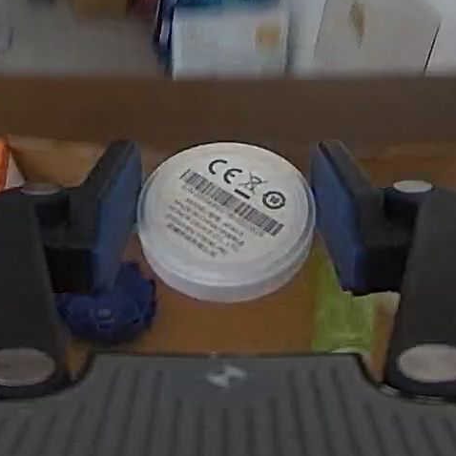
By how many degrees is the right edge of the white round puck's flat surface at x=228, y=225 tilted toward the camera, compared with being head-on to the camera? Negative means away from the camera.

3

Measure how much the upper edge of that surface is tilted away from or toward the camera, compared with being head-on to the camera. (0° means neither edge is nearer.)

28 degrees away from the camera

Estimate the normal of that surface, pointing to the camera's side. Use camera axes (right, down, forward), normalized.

[-0.04, -0.46, -0.89]

